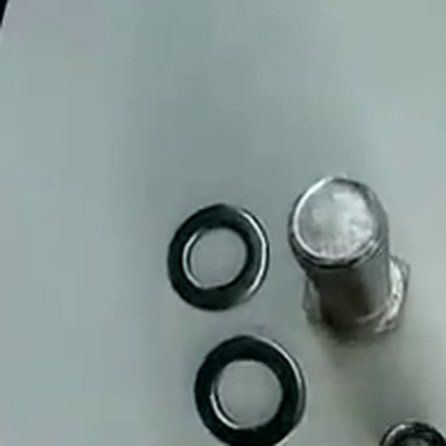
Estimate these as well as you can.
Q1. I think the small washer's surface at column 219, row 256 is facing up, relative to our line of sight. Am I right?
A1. yes

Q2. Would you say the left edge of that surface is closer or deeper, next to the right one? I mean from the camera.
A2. deeper

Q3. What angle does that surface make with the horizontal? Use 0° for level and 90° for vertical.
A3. 1°

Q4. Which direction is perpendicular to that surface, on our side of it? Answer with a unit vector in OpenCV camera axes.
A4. x=-0.33, y=-0.35, z=-0.88

